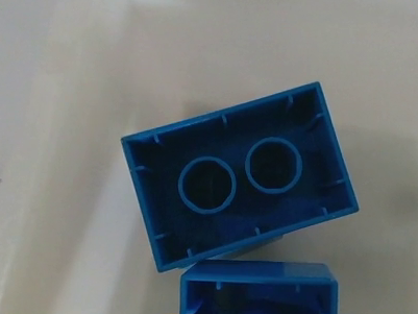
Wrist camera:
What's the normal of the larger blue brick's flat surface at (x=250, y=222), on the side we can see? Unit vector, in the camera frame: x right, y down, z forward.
[-0.13, -0.25, -0.96]
